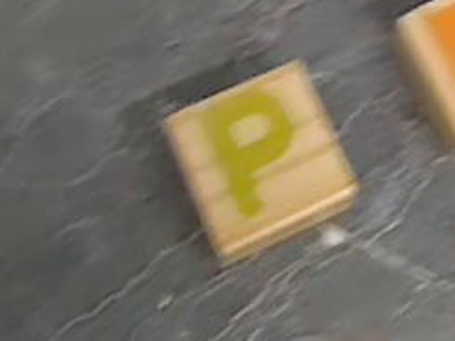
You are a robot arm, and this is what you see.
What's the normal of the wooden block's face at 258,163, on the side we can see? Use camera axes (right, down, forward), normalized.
(-0.01, -0.28, -0.96)
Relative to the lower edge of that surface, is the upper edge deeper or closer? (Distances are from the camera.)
deeper
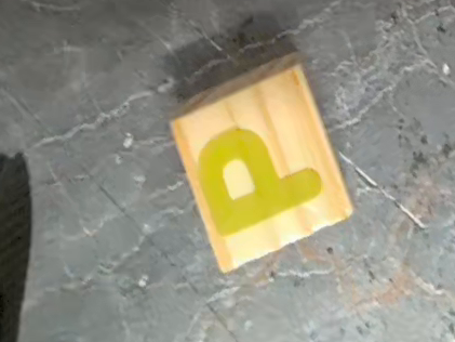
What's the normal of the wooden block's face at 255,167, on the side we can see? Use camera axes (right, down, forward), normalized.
(-0.03, 0.29, -0.96)
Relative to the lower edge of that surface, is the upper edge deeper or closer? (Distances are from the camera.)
closer
